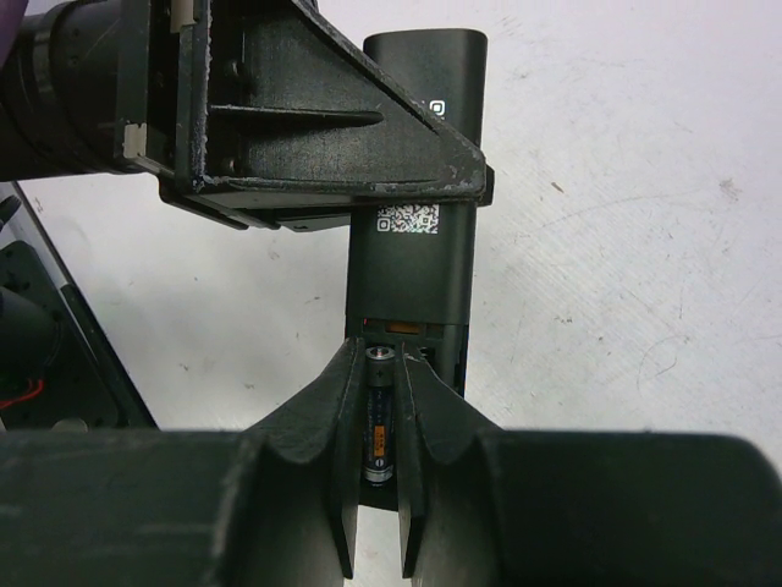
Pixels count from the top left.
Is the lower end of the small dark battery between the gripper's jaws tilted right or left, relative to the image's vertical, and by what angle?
1 degree left
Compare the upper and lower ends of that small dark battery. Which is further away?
Lower
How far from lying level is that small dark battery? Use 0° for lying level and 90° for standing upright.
34 degrees
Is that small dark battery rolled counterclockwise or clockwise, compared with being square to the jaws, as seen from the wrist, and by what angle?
1 degree clockwise
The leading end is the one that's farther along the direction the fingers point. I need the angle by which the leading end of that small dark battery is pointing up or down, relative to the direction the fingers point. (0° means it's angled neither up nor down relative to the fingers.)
49 degrees up
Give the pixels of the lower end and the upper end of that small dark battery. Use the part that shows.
(x=378, y=485) and (x=381, y=346)
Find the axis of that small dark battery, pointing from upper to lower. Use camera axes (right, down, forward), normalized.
(-0.02, 0.99, 0.16)
